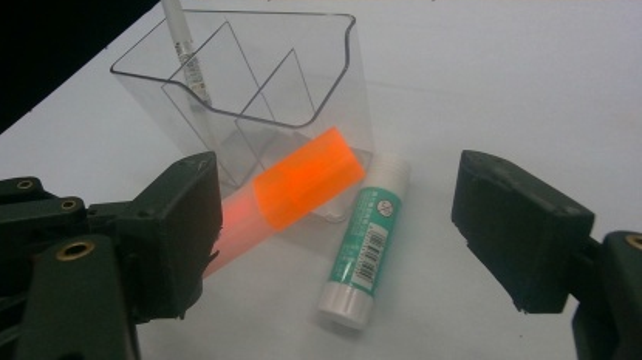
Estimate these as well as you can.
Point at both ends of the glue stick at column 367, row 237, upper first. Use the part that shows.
column 394, row 156 and column 339, row 322
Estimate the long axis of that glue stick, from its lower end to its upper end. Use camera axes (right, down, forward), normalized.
x=0.36, y=-0.80, z=0.48
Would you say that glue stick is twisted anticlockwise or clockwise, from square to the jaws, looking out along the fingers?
clockwise
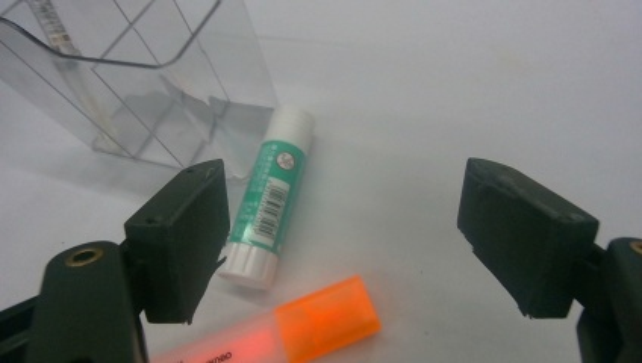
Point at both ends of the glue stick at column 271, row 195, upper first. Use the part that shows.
column 298, row 109 and column 243, row 286
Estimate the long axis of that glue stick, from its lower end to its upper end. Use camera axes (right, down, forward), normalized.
x=0.20, y=-0.86, z=0.48
